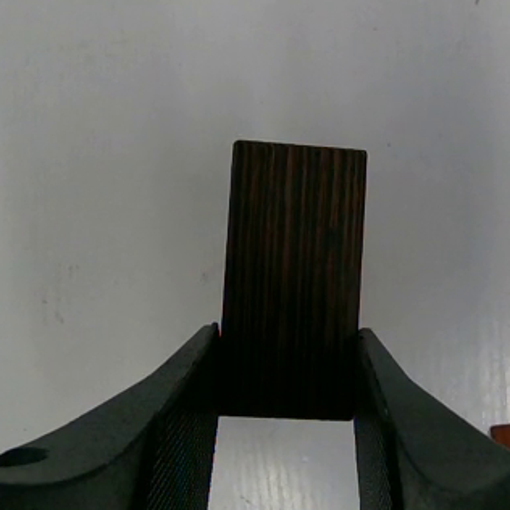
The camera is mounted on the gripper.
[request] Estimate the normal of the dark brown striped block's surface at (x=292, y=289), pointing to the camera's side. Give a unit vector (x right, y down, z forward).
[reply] (-0.03, -0.07, -1.00)
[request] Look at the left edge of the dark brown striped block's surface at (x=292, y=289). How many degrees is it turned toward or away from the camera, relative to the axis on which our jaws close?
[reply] Toward the camera by 4 degrees.
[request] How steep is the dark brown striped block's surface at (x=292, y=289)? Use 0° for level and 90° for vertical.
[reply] 5 degrees.
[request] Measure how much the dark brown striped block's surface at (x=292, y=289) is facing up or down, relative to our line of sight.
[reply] Up by 1 degree.
